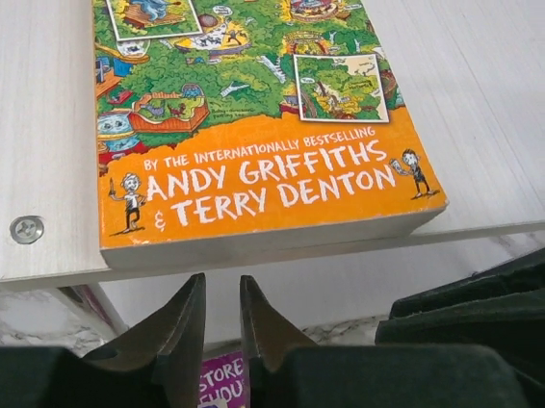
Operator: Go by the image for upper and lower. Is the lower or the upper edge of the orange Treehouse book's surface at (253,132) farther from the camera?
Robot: Upper
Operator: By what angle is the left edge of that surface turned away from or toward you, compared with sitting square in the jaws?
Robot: Toward by 6 degrees
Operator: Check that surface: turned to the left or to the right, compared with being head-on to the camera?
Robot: Right
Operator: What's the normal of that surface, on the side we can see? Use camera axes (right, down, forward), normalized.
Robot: x=0.18, y=-0.45, z=-0.88
